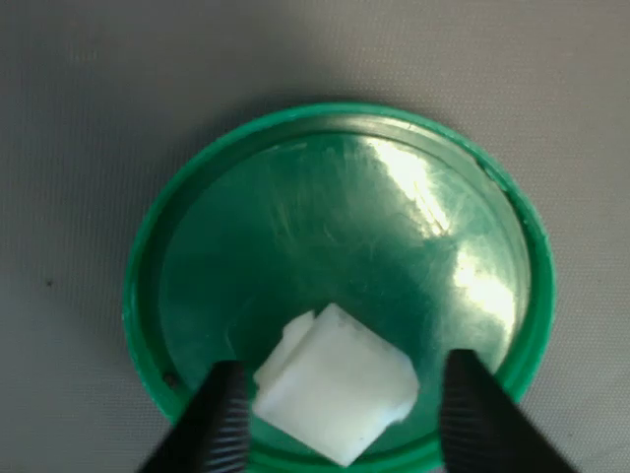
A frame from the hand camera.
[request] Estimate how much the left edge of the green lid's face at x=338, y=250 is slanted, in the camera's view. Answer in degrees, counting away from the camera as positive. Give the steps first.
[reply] Normal (right, down, forward): (0.03, 0.31, -0.95)
Result: -4
